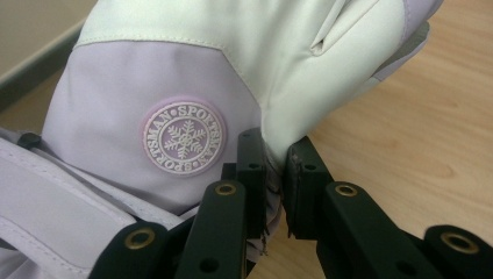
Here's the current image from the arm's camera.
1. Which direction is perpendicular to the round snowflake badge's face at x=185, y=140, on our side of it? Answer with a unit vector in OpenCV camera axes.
(0.20, 0.26, -0.94)
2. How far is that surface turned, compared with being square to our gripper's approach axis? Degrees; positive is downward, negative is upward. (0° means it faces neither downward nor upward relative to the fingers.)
-2
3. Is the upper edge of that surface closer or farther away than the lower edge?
Closer
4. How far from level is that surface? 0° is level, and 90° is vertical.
48°
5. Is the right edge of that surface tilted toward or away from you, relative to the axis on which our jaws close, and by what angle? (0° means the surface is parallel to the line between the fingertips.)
11° away from me
